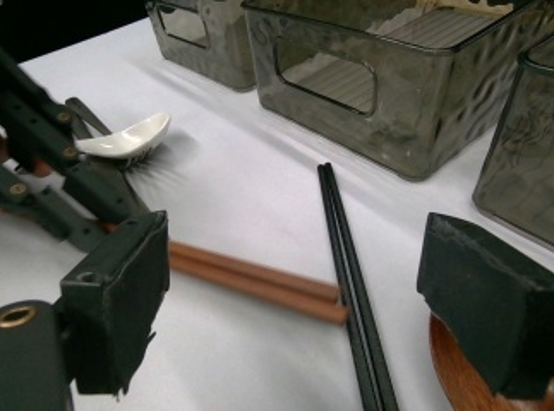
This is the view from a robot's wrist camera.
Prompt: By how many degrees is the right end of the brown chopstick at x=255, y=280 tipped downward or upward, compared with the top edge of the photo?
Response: Downward by 18 deg.

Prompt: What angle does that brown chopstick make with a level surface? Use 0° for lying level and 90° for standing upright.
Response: 3 deg.

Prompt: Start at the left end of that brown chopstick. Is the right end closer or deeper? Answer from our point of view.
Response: Closer.

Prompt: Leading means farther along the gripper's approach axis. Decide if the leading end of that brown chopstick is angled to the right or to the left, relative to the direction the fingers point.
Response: To the left.

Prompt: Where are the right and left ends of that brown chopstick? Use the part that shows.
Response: x=347, y=309 and x=166, y=252

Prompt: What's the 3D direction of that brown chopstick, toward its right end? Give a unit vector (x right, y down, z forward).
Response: (0.93, 0.22, -0.30)

